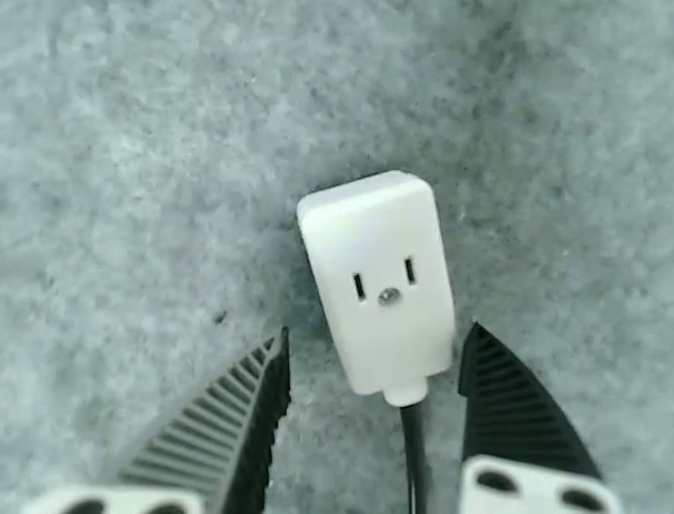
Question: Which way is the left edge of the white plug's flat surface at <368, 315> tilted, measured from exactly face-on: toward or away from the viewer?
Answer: Toward

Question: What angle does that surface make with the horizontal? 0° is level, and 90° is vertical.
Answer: 4°

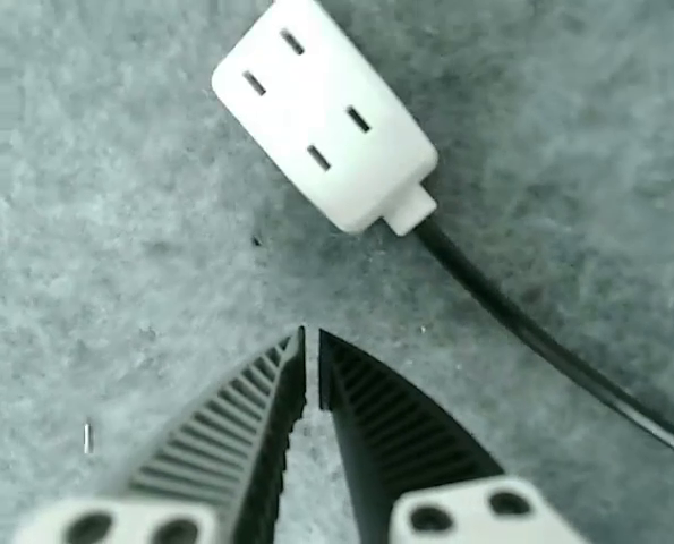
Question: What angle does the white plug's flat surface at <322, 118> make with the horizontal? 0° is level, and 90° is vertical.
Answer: 3°

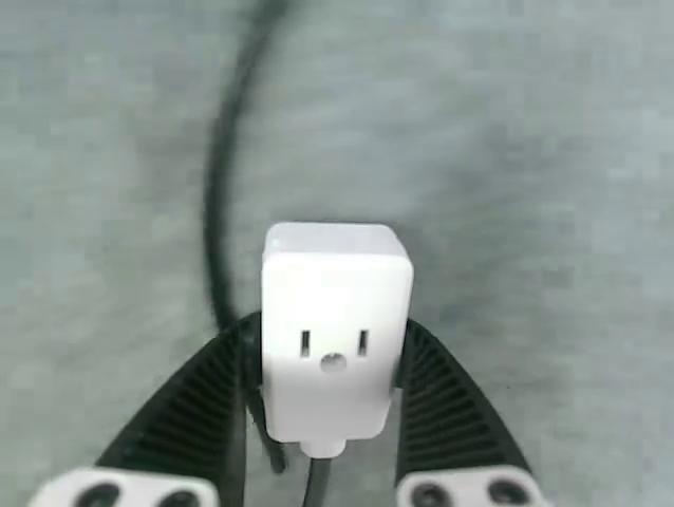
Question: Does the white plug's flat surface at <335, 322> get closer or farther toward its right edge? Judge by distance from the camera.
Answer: Farther

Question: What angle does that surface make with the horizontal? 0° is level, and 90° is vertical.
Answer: 11°

